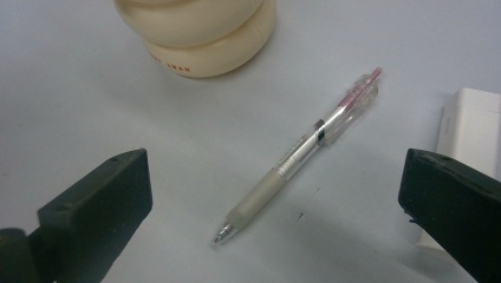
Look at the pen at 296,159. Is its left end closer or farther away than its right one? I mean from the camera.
closer

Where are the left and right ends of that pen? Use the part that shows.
213,241 and 385,72

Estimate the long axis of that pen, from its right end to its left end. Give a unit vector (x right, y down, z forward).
(-0.72, 0.68, -0.13)

